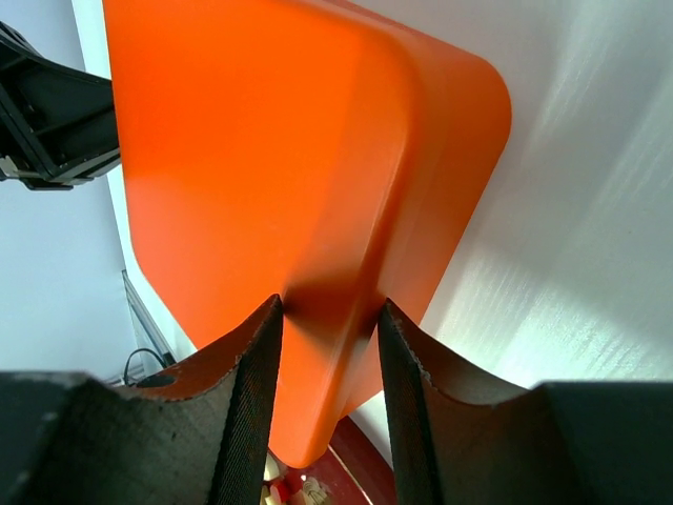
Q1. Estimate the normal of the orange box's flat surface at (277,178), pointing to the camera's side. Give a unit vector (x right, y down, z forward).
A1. [-0.73, 0.25, -0.64]

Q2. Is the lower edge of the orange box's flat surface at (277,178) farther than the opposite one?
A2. Yes

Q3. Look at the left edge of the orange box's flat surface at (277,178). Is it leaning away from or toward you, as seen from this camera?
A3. Away from me

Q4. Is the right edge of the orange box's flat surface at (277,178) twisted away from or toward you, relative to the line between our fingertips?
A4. Toward me

